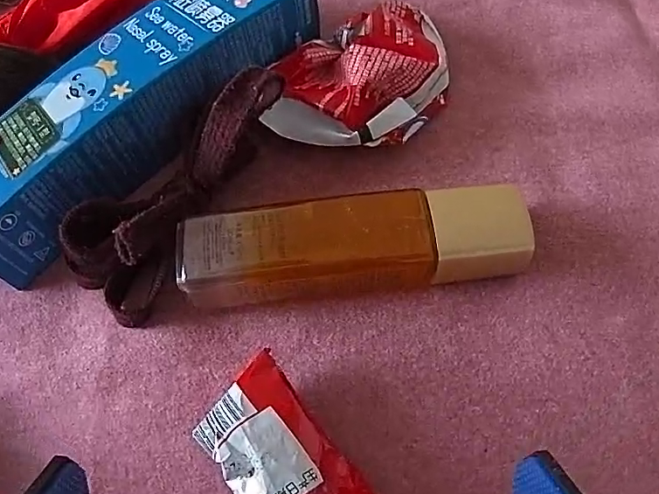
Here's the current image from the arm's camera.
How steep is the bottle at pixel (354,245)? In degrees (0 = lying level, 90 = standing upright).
1 degree

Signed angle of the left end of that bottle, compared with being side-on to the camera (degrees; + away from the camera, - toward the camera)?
-5

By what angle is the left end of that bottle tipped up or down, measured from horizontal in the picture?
down by 7 degrees

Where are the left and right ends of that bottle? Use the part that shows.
(175,270) and (533,226)

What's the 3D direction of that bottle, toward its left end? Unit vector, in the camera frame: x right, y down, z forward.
(-0.99, 0.13, -0.02)

